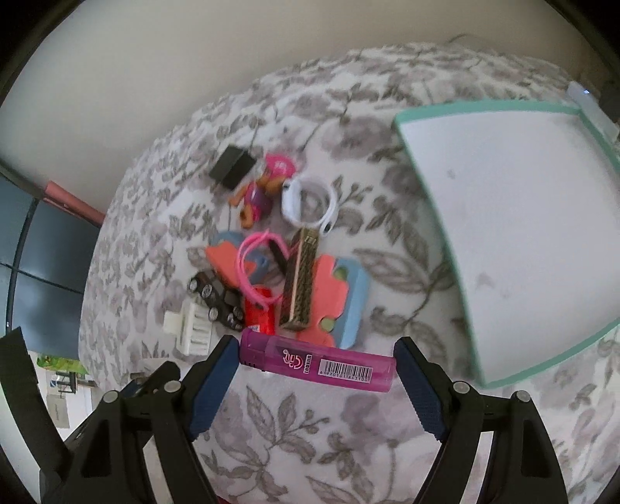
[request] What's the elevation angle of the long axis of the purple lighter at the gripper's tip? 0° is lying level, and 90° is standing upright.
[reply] 19 deg
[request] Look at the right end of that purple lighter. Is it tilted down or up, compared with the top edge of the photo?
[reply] Down
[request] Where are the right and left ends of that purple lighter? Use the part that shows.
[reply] (394, 376) and (238, 345)
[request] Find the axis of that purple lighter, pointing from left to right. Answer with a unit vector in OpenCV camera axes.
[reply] (0.98, 0.17, -0.14)
